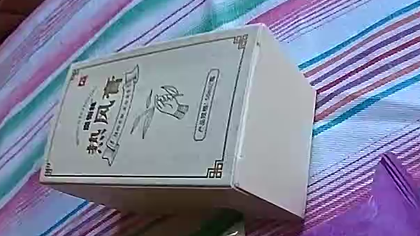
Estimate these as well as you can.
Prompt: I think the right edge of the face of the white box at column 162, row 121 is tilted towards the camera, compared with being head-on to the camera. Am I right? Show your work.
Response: Normal (right, down, forward): [-0.55, -0.38, -0.74]
Result: Yep.

